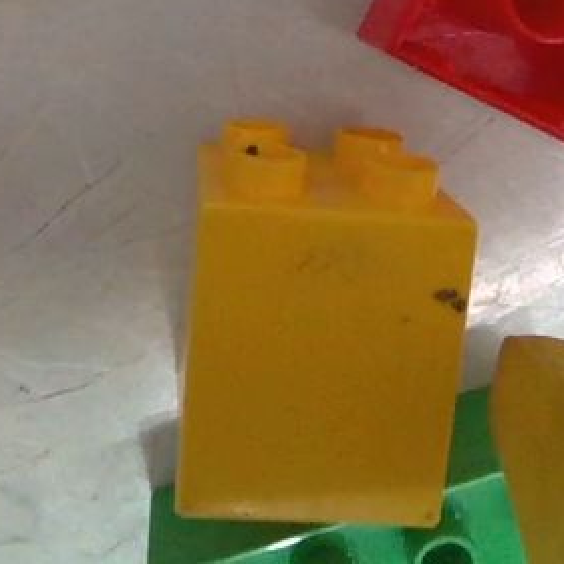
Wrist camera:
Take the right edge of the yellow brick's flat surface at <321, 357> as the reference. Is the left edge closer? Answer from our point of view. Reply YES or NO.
YES
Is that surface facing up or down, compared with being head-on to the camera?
Down
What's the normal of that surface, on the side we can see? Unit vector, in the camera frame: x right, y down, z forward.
(0.10, 0.35, -0.93)
